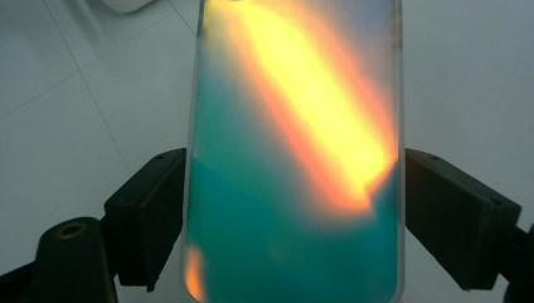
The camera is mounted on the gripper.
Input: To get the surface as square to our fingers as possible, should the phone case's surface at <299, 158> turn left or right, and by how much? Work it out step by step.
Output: Normal (right, down, forward): (0.01, -0.12, -0.99)
Fingers: (-0.01, -0.31, 0.95)
Result: 0 deg
